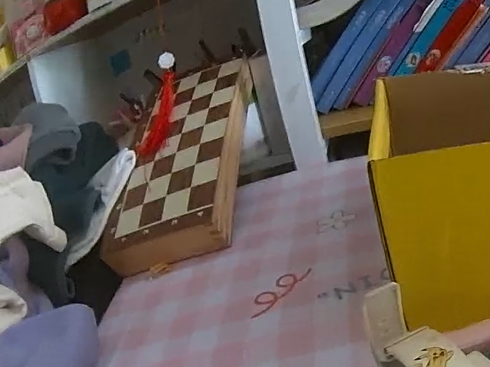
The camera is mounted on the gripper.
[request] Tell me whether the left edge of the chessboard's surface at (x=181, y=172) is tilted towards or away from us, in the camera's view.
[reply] away
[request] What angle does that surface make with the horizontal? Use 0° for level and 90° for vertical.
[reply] 25 degrees
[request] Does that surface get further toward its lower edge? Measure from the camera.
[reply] no
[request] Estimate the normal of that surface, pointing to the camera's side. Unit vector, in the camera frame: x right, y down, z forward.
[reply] x=-0.39, y=-0.63, z=-0.67
